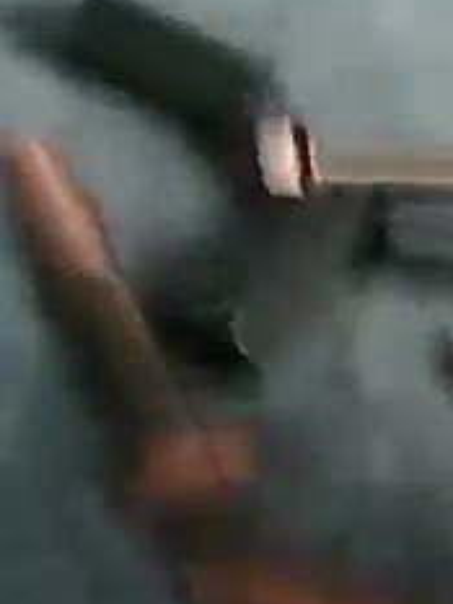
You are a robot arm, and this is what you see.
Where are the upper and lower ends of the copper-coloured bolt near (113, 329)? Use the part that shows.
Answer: (12, 139) and (210, 507)
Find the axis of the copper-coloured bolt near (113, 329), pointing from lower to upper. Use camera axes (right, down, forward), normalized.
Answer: x=-0.41, y=-0.80, z=0.43
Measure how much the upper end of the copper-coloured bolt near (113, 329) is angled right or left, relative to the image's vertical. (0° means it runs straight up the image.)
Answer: 28 degrees left.
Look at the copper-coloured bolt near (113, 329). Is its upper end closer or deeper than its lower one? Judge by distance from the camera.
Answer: Deeper.
